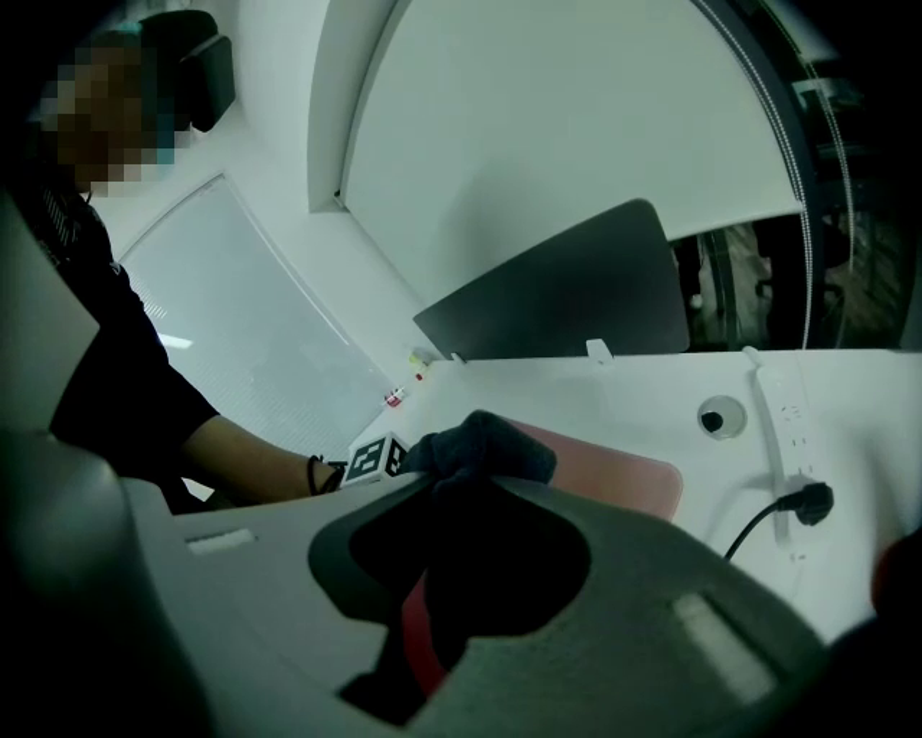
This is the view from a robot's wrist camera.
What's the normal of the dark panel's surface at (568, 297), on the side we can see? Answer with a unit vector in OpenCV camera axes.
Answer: x=-0.63, y=0.71, z=-0.33
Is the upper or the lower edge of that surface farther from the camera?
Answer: Lower
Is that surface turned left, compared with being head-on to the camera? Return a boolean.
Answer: True
